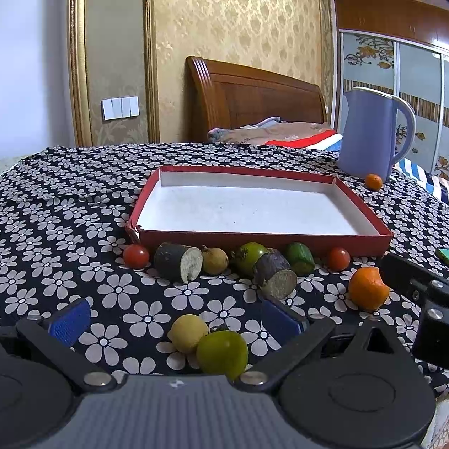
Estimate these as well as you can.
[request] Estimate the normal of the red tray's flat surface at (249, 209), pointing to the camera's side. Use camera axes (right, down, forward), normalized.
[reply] x=0.08, y=-0.85, z=-0.52
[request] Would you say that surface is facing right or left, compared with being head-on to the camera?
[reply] Right.
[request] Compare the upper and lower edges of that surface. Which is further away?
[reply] Upper.
